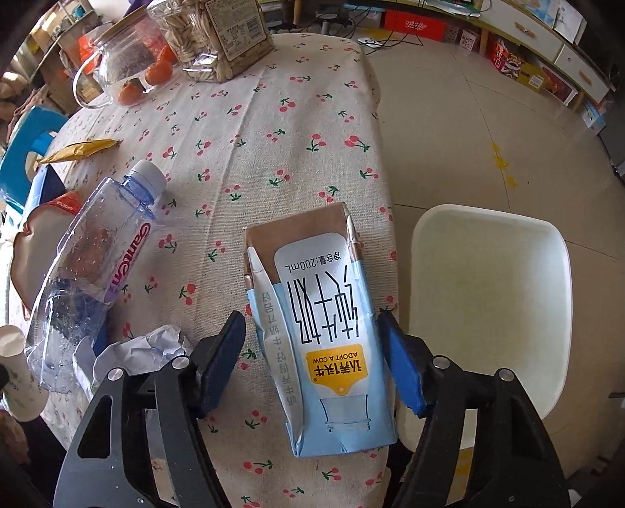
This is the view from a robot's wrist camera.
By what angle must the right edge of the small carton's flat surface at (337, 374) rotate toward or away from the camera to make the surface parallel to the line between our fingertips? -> turn it 13 degrees away from the camera
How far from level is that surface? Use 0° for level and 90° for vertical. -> 7 degrees
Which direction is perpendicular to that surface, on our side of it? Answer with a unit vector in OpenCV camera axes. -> [-0.22, -0.23, -0.95]
